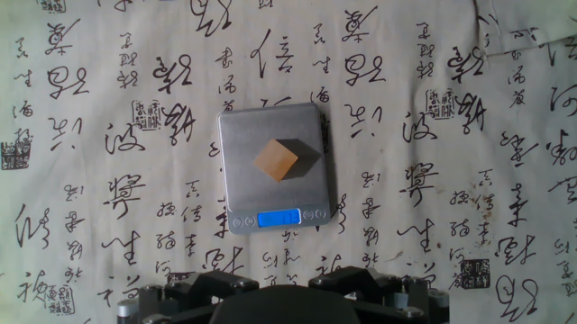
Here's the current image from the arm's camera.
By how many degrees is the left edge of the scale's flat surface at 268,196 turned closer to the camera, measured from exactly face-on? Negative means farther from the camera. -3
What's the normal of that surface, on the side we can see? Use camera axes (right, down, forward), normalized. [0.01, 0.00, -1.00]
